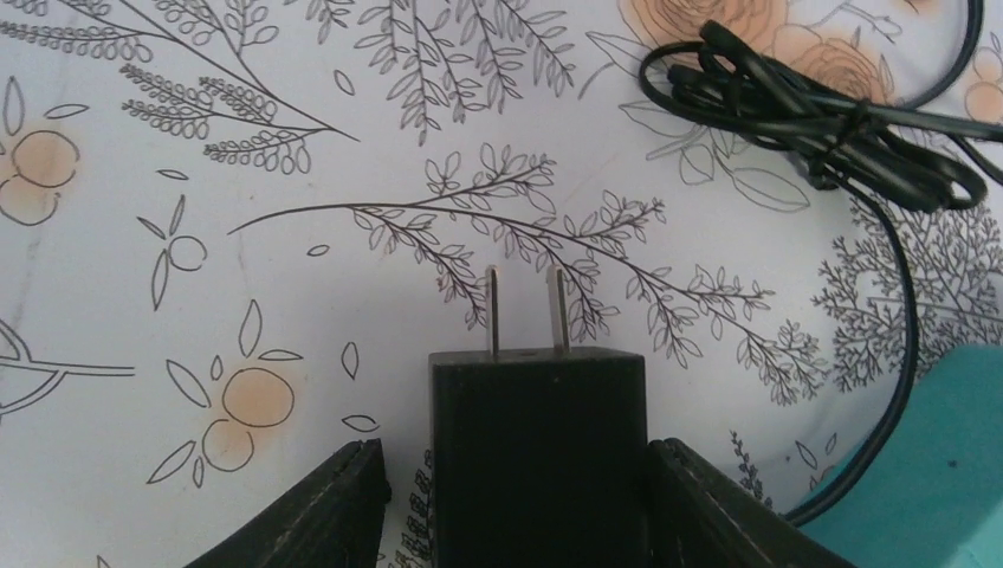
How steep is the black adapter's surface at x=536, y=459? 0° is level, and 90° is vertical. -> 2°
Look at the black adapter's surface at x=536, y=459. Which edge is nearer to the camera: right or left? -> Left
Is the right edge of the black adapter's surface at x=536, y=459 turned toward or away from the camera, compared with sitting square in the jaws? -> Away
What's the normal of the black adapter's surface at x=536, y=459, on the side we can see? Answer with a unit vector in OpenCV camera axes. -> [0.14, -0.05, -0.99]
